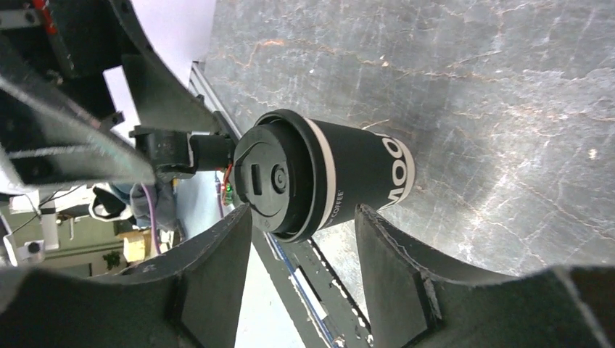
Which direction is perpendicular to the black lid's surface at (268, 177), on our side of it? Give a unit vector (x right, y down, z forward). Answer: x=-0.79, y=0.09, z=-0.61
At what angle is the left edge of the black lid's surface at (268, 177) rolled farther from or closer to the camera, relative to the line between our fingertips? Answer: 52 deg farther
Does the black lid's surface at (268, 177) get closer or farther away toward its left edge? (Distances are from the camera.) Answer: farther away
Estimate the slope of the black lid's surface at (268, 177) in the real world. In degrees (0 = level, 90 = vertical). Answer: 4 deg
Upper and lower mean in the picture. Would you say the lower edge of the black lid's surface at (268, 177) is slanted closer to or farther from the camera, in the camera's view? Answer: farther
